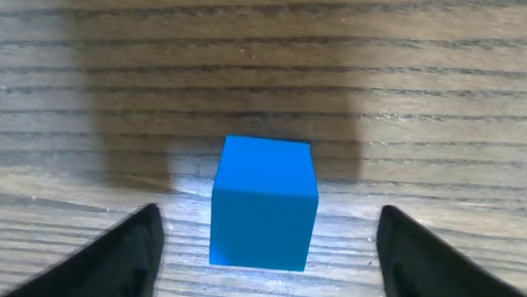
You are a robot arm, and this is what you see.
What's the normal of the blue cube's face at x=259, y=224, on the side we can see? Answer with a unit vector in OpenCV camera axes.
x=-0.01, y=0.41, z=-0.91
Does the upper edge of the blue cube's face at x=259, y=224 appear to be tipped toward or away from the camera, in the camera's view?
toward
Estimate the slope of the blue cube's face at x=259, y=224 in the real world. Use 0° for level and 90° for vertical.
3 degrees
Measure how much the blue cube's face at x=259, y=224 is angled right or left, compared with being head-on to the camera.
left by 1 degree
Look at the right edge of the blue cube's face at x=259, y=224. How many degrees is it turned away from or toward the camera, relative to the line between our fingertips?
away by 2 degrees
